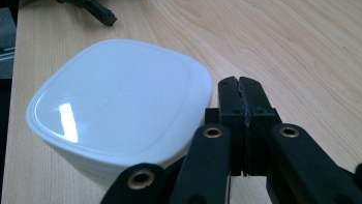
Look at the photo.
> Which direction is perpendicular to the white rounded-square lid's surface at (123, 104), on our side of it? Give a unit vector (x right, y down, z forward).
(-0.14, -0.47, -0.87)
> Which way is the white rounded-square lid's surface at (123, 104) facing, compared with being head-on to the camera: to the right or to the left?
To the left
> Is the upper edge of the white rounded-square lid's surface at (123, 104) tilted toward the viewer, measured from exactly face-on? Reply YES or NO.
NO
